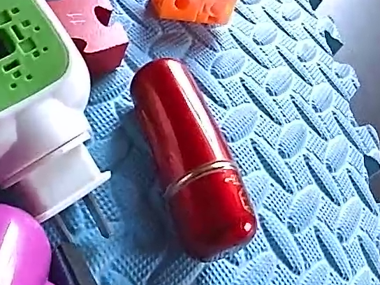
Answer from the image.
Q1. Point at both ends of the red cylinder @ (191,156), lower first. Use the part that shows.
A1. (219,256) and (154,59)

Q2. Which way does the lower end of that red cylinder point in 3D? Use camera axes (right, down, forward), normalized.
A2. x=0.31, y=0.84, z=-0.45

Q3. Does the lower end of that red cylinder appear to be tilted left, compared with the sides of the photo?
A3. No

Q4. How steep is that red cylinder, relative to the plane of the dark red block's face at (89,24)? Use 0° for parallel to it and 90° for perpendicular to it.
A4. 2 degrees

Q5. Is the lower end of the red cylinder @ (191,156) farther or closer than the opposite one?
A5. Closer

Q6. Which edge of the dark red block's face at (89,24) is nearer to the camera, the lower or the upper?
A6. The lower edge

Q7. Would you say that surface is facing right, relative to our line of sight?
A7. Yes

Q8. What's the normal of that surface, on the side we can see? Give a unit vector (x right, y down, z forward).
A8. x=0.44, y=-0.52, z=-0.73

